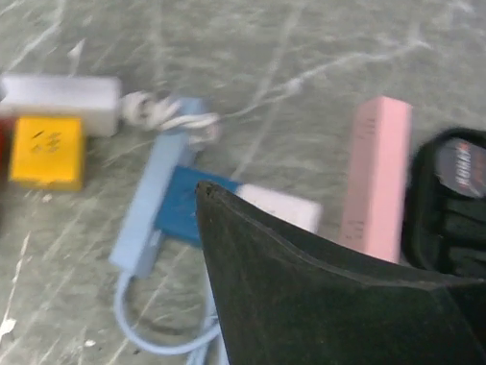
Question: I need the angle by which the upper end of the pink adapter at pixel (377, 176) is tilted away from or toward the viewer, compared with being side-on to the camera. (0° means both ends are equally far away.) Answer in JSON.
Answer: {"direction": "away", "degrees": 14}

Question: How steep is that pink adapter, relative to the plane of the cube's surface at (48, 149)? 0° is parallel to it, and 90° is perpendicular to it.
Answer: 2°

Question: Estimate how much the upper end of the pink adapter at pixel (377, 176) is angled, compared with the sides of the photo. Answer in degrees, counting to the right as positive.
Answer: 6

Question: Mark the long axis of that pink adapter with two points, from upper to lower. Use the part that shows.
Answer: (384, 96) and (369, 257)

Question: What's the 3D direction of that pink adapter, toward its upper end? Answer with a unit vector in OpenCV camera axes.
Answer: (0.17, -0.97, 0.18)

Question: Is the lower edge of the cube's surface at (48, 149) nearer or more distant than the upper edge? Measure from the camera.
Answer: nearer

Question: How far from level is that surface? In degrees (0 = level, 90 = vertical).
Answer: 3°

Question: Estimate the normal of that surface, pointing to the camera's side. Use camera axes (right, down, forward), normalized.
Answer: (0.25, -0.16, -0.95)

